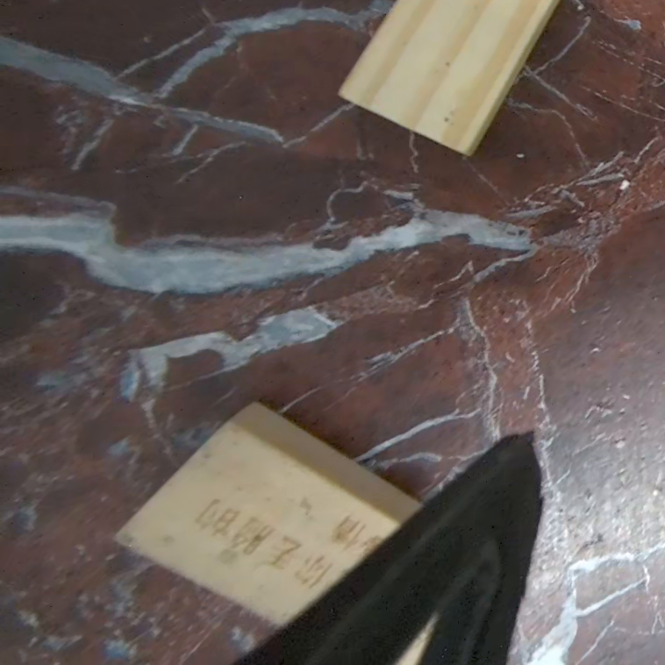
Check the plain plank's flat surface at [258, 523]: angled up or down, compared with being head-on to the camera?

Down

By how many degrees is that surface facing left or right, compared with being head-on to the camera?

16 degrees left

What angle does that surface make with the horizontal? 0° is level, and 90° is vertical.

1 degree

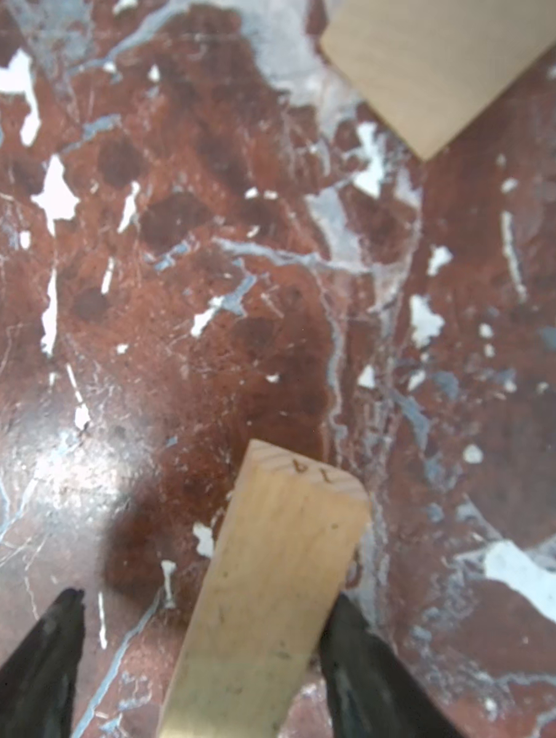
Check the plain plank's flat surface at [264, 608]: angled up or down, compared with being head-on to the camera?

Down

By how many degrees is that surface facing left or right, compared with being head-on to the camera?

3 degrees right

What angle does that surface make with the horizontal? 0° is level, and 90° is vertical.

2 degrees

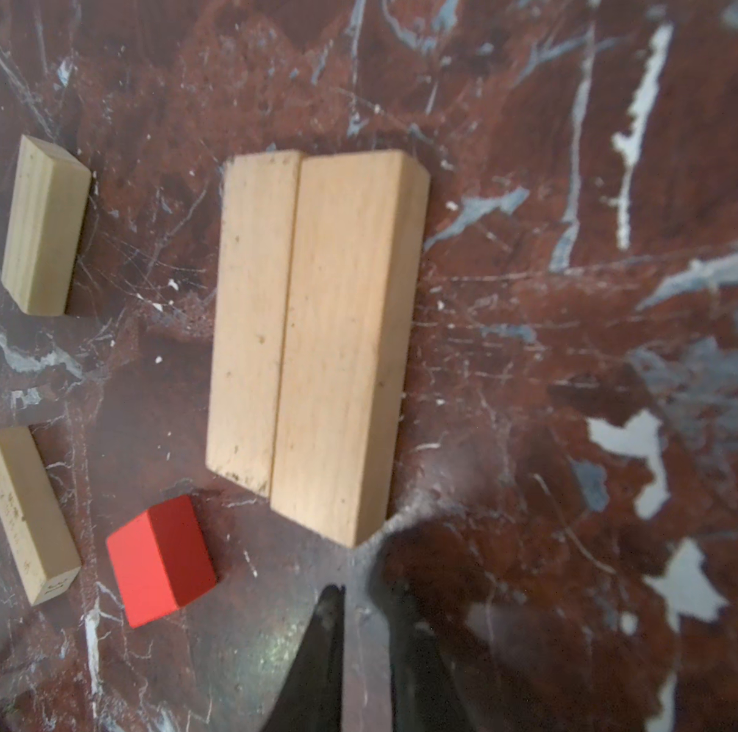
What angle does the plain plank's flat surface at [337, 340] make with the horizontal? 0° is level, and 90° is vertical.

1 degree

